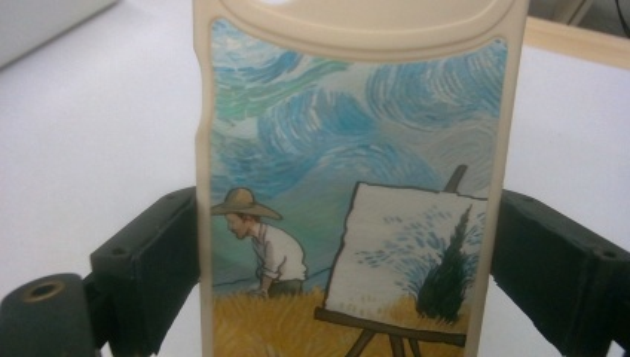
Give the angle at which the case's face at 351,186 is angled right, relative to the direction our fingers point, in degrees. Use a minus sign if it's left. -1
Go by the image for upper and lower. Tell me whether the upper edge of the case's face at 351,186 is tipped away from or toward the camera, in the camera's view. Toward the camera.
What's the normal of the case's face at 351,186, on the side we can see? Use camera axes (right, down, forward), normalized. [-0.01, 0.21, -0.98]
